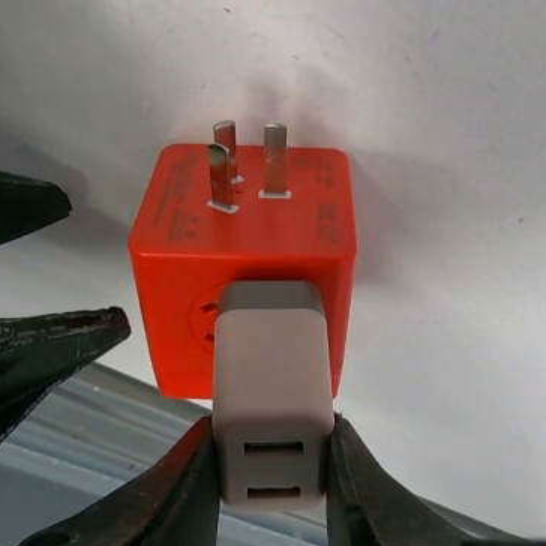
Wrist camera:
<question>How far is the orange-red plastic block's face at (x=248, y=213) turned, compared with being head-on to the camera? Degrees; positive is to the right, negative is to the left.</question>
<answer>-2</answer>
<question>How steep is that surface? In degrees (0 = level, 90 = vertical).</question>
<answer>89 degrees</answer>
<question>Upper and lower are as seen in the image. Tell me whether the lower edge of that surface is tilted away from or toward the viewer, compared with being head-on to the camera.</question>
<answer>toward</answer>
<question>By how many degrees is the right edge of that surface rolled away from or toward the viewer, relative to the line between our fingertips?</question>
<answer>2 degrees away</answer>
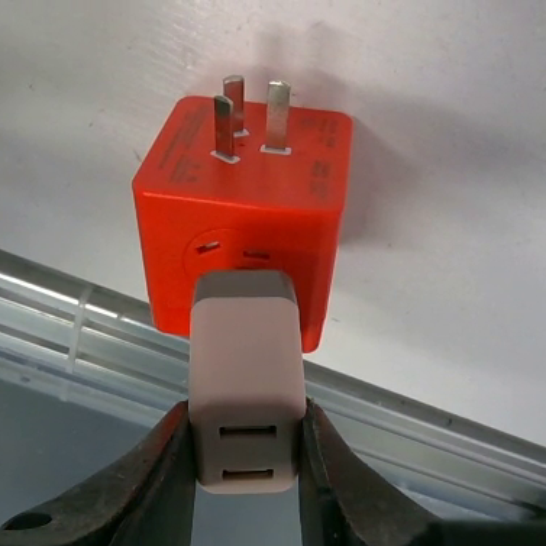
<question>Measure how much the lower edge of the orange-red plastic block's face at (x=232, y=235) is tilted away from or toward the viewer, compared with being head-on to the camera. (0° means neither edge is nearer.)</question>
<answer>37 degrees away</answer>
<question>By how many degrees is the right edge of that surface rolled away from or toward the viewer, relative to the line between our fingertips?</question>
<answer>7 degrees toward</answer>
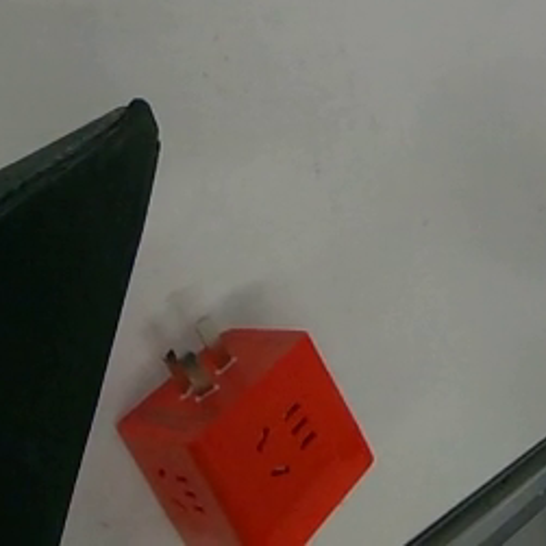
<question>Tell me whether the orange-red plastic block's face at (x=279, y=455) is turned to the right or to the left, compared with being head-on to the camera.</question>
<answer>right</answer>
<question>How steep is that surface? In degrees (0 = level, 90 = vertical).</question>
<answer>2 degrees</answer>
